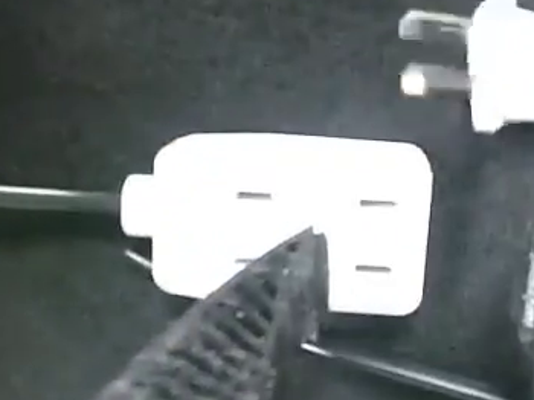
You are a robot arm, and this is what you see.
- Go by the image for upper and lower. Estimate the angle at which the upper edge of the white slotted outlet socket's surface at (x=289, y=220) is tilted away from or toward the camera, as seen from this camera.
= Toward by 11°
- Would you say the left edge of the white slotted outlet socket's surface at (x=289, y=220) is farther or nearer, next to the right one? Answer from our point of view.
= Farther
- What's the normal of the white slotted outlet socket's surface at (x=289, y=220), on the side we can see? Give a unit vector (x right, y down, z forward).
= (-0.20, 0.15, -0.97)
